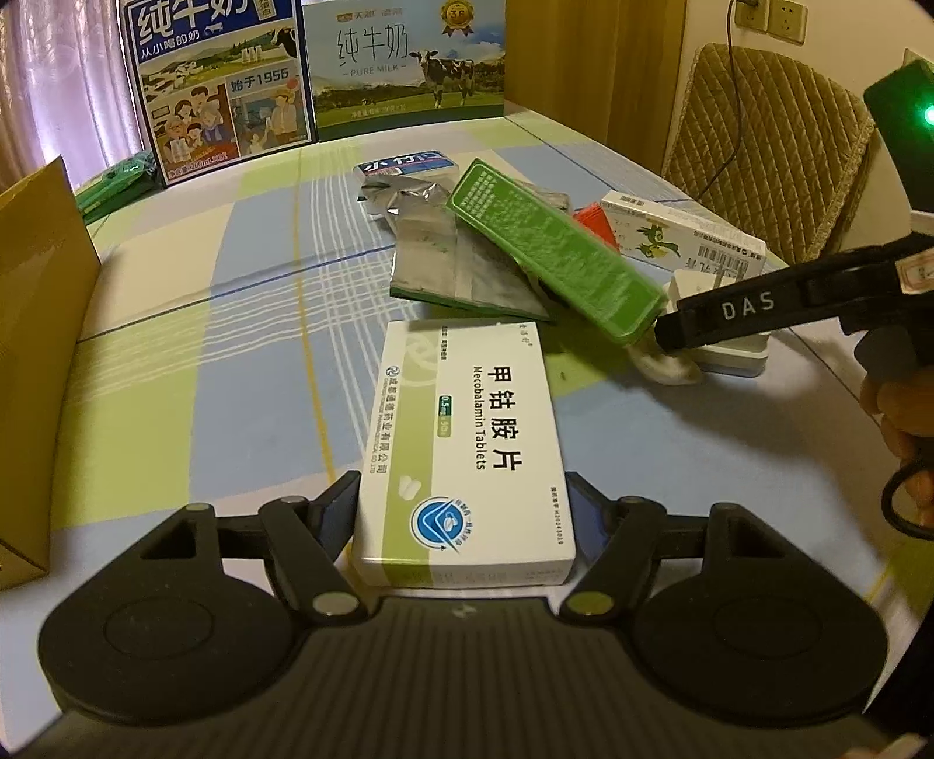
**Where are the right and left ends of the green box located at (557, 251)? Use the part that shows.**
(651, 327) and (457, 182)

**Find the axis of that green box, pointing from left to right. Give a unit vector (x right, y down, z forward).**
(0.71, 0.65, -0.25)

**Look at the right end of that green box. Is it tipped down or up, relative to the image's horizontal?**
down

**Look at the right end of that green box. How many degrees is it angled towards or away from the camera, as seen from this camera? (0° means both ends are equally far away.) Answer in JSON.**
{"direction": "towards", "degrees": 18}

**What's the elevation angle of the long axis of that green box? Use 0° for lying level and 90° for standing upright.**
15°

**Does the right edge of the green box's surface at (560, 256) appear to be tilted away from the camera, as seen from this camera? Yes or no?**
no

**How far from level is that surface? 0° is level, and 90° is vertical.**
56°

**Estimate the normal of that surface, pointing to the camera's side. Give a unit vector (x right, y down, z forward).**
(-0.45, 0.15, -0.88)

